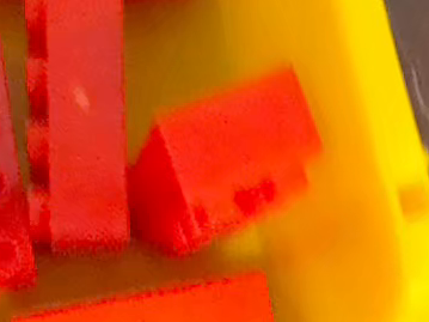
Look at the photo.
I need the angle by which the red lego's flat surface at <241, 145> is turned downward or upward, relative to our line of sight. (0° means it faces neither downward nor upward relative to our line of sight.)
16 degrees up
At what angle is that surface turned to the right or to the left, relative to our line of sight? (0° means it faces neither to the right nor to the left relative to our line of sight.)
13 degrees right
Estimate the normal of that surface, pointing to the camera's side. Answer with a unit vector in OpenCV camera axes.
[0.19, -0.25, -0.95]
